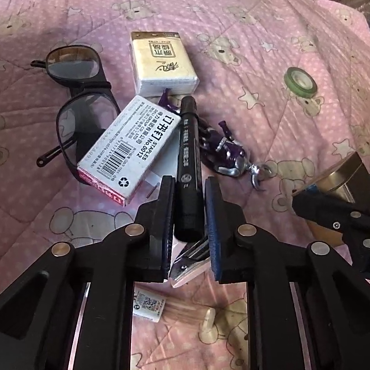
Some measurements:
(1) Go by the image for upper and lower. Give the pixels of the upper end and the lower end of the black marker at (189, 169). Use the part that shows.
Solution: (190, 96) and (188, 242)
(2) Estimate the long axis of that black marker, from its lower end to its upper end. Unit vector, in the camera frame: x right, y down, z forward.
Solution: x=0.02, y=-0.74, z=0.68
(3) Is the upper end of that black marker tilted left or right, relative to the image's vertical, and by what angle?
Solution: 1 degree right
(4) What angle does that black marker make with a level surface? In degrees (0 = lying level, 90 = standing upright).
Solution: 21 degrees
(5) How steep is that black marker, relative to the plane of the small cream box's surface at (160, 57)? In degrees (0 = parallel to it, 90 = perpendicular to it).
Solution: 22 degrees
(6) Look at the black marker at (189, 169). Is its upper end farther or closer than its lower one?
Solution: farther
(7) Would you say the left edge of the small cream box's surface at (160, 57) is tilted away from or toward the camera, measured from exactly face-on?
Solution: toward
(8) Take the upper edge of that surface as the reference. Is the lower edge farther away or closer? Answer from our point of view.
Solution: closer
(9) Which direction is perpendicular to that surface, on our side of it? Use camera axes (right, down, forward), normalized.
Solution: x=0.24, y=-0.33, z=-0.91
